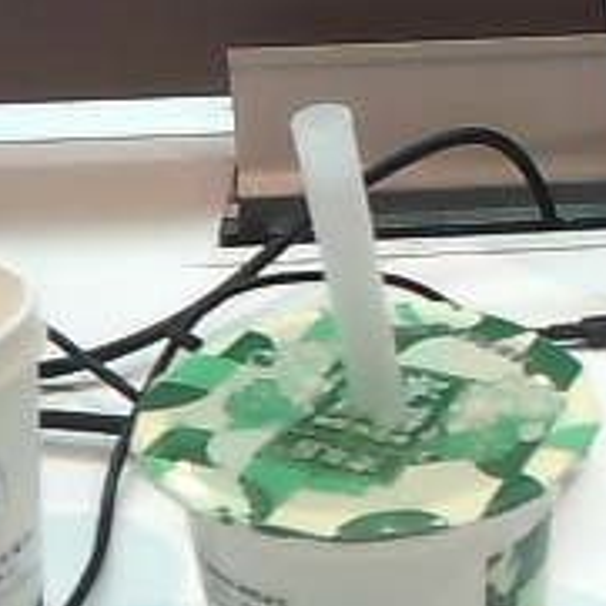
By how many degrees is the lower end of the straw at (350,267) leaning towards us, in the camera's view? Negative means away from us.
-33
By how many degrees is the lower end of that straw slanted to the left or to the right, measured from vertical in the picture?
Right by 11°
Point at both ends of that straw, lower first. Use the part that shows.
(381,429) and (318,104)
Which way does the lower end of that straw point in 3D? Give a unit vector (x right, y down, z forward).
x=0.18, y=0.82, z=0.55
